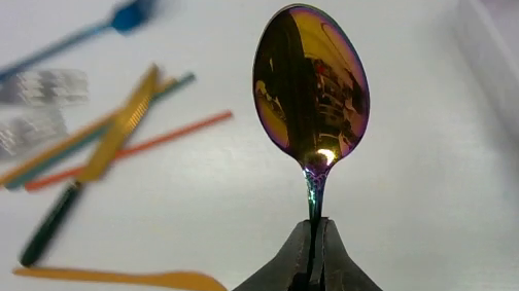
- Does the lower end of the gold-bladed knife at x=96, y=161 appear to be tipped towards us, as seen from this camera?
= nope
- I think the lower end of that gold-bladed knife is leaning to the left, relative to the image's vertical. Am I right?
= yep
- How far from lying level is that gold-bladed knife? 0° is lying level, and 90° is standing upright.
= 0°
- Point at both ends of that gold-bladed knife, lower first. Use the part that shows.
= x=21, y=264 and x=162, y=71
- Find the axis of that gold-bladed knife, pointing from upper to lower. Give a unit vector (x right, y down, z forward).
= x=-0.61, y=0.77, z=0.17
